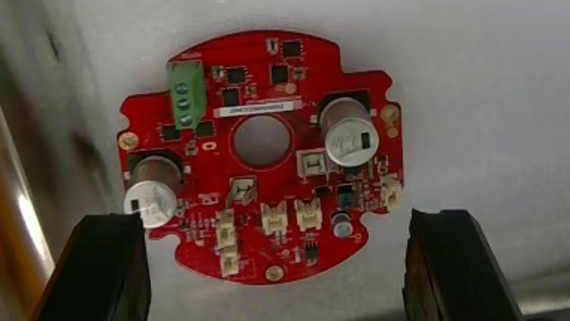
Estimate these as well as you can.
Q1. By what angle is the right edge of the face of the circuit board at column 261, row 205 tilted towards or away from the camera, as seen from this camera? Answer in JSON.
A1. {"direction": "away", "degrees": 3}

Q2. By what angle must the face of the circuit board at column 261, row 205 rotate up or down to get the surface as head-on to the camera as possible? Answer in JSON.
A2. {"turn": "up", "degrees": 34}

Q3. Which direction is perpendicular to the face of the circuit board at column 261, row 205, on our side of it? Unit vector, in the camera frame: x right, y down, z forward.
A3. x=0.08, y=0.50, z=-0.86

